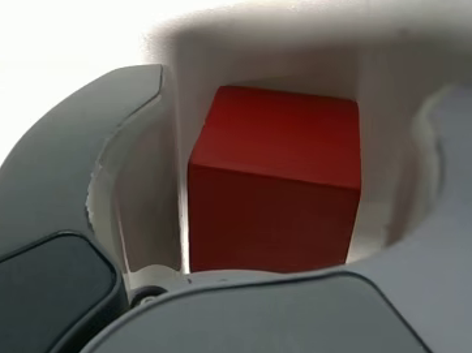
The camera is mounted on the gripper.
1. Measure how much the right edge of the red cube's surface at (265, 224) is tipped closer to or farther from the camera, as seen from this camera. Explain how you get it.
Normal (right, down, forward): (-0.17, 0.58, -0.80)
Result: closer to the camera by 10 deg
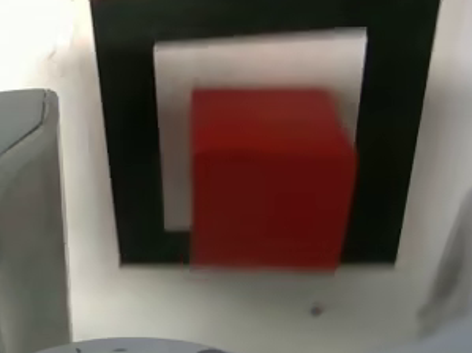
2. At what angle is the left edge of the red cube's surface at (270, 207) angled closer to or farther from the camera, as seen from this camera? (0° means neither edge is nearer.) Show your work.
Normal (right, down, forward): (0.07, 0.53, -0.84)
Result: closer to the camera by 8 deg
